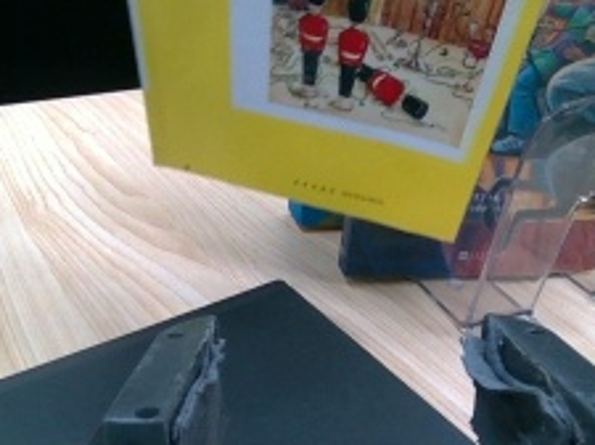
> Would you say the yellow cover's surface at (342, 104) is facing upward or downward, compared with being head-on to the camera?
Down
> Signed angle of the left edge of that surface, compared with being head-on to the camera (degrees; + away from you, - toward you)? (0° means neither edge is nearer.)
8
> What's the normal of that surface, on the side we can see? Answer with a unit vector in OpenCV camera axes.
x=-0.19, y=0.49, z=-0.85
